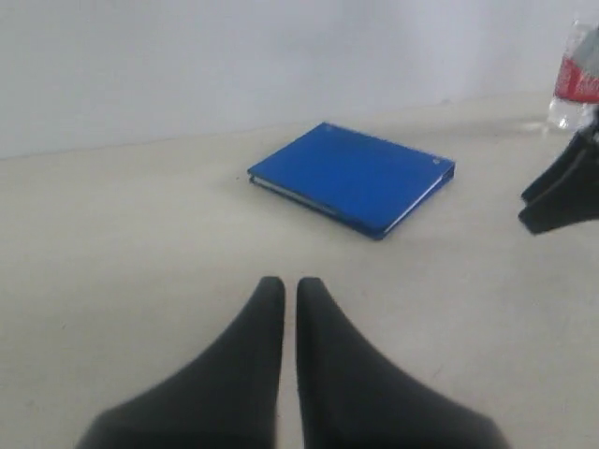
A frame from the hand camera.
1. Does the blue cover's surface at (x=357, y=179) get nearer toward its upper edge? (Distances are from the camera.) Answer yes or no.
No
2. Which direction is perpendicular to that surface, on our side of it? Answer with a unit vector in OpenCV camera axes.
x=-0.08, y=-0.80, z=-0.60
